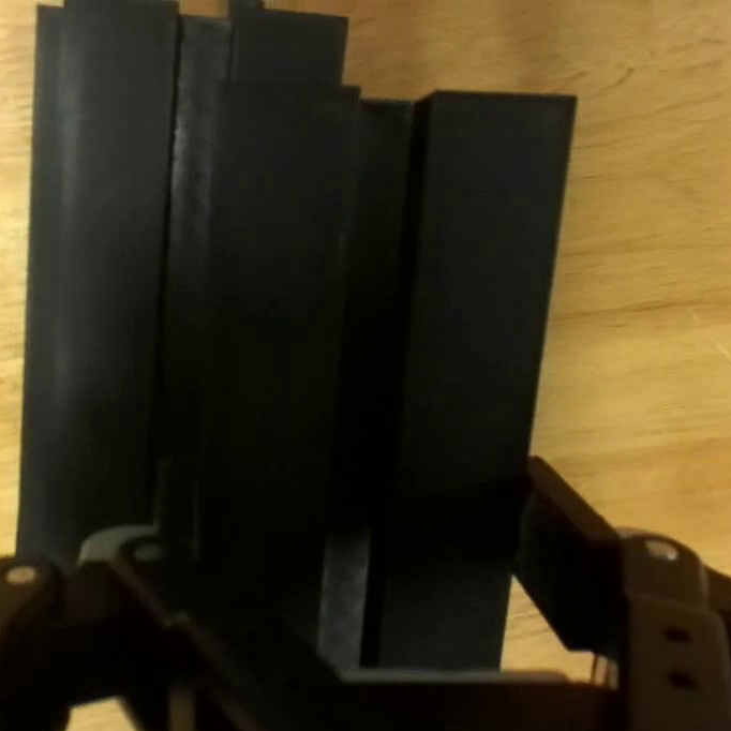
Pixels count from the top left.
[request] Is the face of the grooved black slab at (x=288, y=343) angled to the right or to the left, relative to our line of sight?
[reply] to the right
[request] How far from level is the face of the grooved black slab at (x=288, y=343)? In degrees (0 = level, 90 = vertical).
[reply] 6 degrees
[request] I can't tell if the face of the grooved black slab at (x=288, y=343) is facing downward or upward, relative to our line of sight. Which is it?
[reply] downward
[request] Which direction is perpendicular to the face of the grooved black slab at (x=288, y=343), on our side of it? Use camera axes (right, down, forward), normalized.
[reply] (0.31, 0.17, -0.94)
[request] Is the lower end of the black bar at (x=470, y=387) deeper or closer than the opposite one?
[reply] deeper
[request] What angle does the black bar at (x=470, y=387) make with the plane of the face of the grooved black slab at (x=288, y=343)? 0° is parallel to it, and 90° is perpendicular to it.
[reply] 0 degrees
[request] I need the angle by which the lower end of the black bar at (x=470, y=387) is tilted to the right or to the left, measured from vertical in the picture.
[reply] 5 degrees to the left
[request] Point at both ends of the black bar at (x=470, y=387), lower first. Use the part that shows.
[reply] (x=445, y=677) and (x=495, y=91)
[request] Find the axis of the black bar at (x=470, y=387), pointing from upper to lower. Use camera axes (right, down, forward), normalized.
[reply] (-0.05, 0.99, 0.16)
